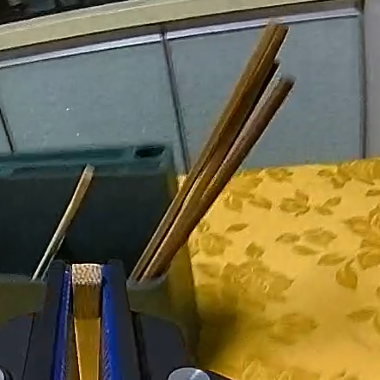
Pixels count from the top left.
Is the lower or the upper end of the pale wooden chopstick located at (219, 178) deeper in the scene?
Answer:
The lower end.
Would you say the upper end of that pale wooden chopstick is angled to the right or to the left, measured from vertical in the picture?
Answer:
Right.
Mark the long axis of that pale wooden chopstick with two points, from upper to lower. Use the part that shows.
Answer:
(288, 77) and (146, 278)
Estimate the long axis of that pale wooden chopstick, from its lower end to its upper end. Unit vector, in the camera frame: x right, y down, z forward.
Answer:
[0.49, -0.70, -0.51]
